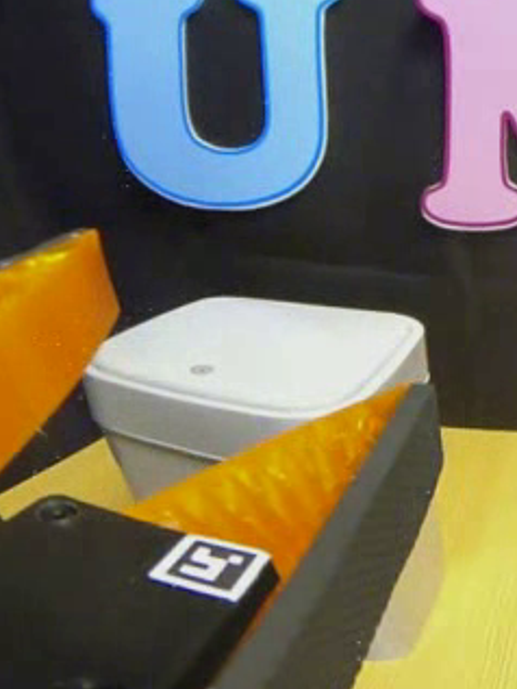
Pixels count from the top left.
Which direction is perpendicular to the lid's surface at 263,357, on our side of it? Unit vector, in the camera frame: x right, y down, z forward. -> [-0.11, -0.92, -0.38]
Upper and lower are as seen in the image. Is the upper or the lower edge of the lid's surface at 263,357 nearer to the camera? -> the lower edge
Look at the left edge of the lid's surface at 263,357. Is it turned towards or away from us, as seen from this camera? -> away from us
